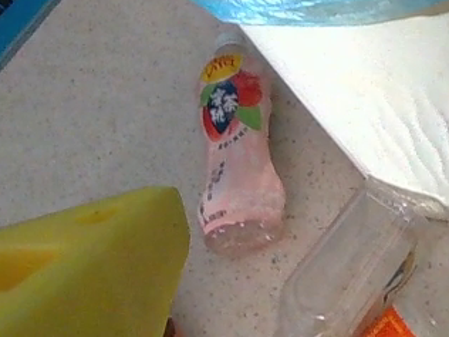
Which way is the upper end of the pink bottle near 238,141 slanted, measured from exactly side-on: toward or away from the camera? away
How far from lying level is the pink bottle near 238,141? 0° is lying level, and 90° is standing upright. 3 degrees
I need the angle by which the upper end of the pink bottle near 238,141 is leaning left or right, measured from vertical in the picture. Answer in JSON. {"direction": "left", "degrees": 4}
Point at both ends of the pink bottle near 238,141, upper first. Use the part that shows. 231,38 and 246,252
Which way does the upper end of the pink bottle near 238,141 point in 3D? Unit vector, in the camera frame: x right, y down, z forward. [-0.07, -0.86, 0.51]
